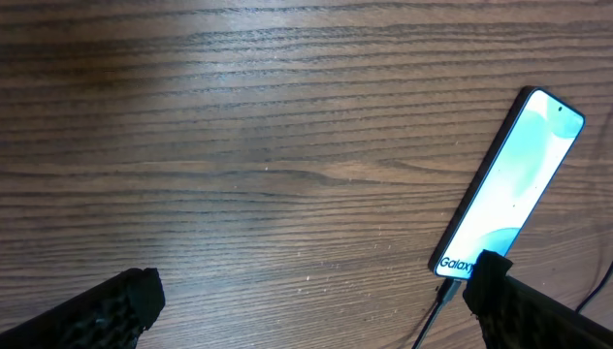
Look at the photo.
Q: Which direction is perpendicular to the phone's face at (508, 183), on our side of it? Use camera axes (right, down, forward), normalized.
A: [0.32, 0.35, -0.88]
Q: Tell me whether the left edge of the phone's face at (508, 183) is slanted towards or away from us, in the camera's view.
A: Towards
